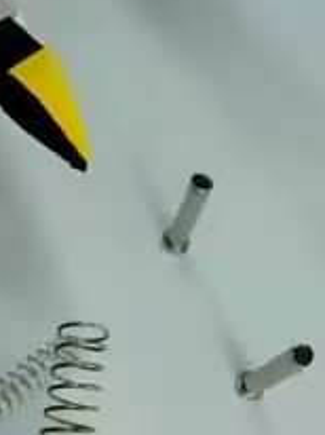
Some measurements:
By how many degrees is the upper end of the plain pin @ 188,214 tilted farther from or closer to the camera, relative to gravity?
4 degrees closer to the camera
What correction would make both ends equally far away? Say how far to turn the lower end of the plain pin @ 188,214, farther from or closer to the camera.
Turn it 55 degrees closer to the camera
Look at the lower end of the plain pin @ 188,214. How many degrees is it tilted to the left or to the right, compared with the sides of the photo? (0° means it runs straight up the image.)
25 degrees to the left
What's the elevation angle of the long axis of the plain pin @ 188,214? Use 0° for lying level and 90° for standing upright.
86 degrees
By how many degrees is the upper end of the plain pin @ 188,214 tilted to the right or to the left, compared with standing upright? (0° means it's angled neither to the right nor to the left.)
0 degrees
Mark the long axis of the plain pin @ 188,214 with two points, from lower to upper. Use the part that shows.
169,253 and 205,175
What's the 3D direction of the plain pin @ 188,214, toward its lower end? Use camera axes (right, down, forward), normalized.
x=-0.21, y=0.52, z=0.83
